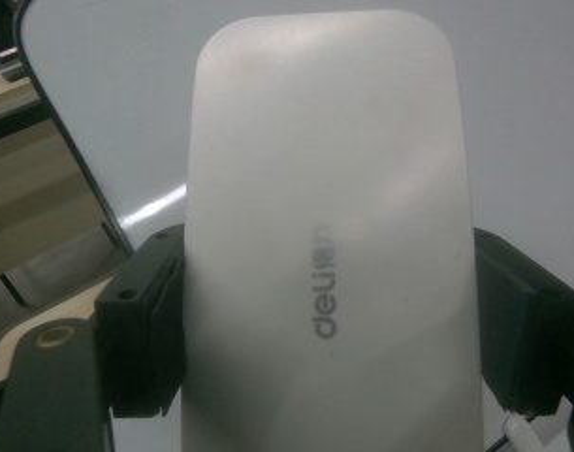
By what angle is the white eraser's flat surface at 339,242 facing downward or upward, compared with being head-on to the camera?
Up by 7 degrees
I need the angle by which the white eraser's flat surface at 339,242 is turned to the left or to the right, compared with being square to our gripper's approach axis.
Left by 2 degrees
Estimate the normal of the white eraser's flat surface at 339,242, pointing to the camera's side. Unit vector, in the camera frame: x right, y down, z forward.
[-0.02, -0.16, -0.99]
